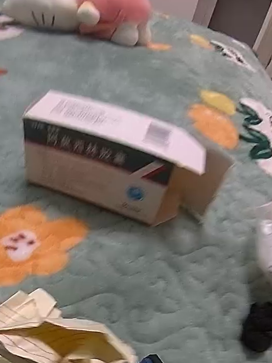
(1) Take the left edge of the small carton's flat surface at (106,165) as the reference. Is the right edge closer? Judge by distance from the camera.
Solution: Yep
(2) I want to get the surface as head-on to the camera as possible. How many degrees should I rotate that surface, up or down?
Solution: Turn it up by 35 degrees
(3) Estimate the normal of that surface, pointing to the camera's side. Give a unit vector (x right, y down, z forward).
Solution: (-0.22, 0.58, -0.79)
